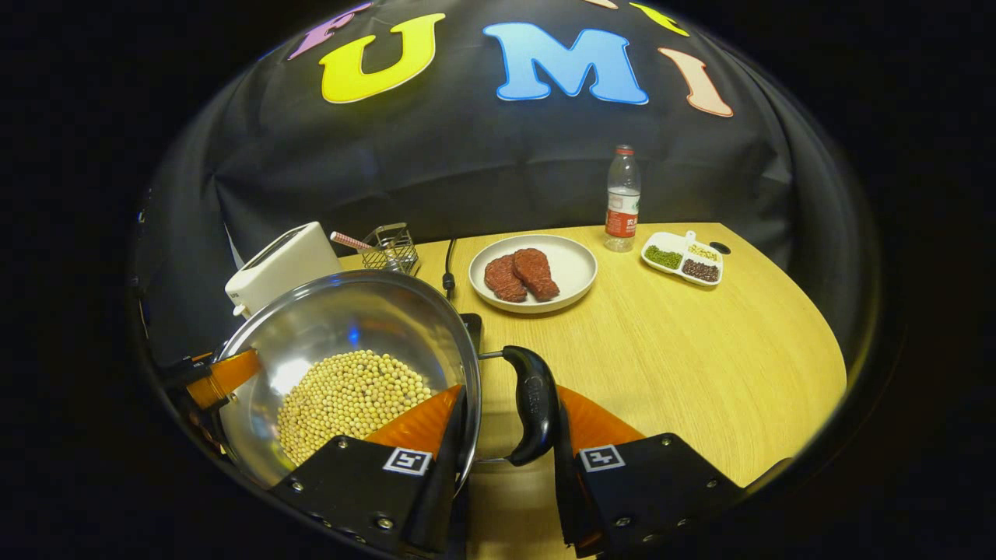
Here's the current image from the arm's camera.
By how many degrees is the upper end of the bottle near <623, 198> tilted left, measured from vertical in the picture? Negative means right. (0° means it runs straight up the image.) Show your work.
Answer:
Ends: upper <623, 144>; lower <618, 251>
Result: -3
